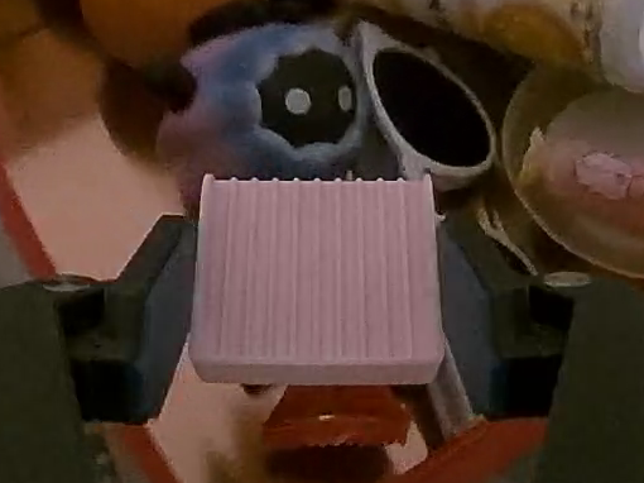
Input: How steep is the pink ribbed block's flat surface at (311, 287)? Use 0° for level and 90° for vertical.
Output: 5 degrees
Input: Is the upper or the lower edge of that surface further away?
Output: The upper edge
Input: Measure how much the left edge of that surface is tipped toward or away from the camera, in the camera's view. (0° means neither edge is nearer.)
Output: Away from the camera by 3 degrees
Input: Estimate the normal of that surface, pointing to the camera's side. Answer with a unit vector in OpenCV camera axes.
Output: (-0.04, -0.44, -0.90)
